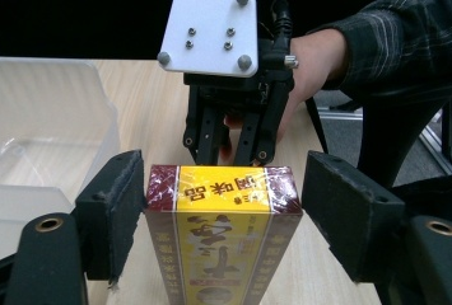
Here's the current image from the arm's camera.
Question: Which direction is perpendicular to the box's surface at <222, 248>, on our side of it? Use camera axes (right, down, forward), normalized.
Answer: [0.04, 0.68, -0.73]

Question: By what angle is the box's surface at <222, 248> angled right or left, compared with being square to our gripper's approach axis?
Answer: 2° left

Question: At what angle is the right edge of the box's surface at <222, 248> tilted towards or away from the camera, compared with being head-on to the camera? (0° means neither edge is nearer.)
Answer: 2° away from the camera

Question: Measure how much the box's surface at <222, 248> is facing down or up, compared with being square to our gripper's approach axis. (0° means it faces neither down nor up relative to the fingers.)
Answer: 25° down

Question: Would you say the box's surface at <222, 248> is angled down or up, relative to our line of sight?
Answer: down

